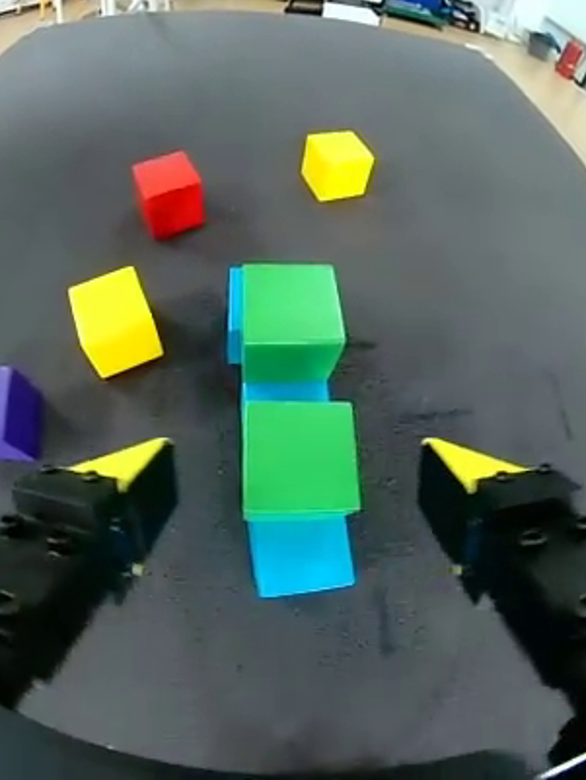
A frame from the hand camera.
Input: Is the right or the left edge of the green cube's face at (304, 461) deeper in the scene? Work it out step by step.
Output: Normal (right, down, forward): [0.12, -0.27, -0.96]
Result: the right edge
